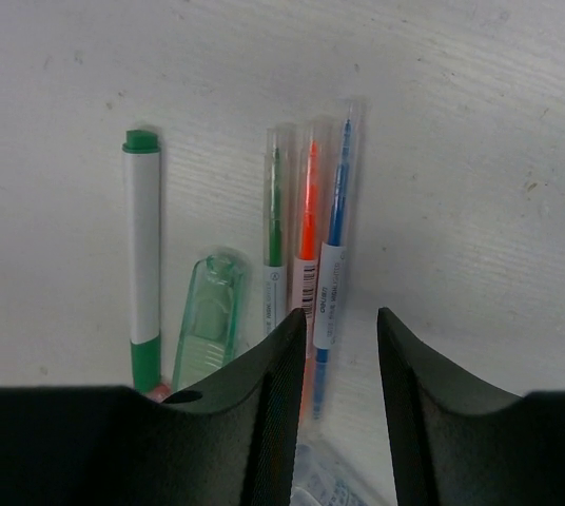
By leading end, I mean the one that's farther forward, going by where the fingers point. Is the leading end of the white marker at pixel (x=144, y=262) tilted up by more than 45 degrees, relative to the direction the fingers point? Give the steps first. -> Ends: upper (x=142, y=129); lower (x=148, y=394)
Axis, lower to upper (right, down, forward): x=0.11, y=-0.91, z=-0.39
Fingers: x=0.10, y=-0.76, z=0.64
Result: yes
